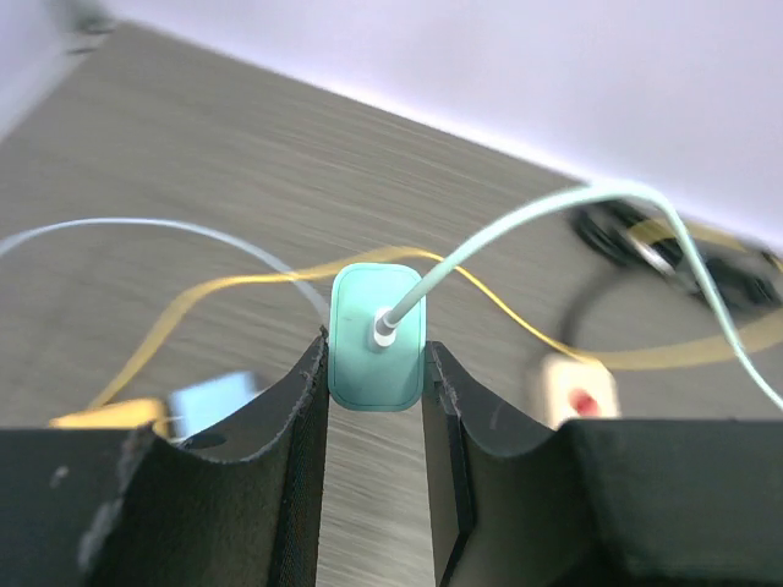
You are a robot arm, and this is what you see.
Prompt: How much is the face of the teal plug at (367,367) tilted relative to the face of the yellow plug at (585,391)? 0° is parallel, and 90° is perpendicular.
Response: 24°.

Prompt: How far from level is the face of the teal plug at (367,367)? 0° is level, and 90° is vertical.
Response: 24°.

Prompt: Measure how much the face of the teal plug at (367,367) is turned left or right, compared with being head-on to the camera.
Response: Left by 3°.

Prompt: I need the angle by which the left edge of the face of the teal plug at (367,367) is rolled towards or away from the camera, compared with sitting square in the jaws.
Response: Away from the camera by 1°.

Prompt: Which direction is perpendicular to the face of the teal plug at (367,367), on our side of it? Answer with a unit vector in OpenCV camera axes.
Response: x=-0.01, y=-0.09, z=-1.00

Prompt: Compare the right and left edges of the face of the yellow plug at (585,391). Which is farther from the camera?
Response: The right edge.

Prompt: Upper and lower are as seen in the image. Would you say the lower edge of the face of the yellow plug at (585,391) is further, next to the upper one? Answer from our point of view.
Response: No.

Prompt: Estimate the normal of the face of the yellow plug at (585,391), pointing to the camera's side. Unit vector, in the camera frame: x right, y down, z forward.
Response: x=0.16, y=-0.45, z=-0.88

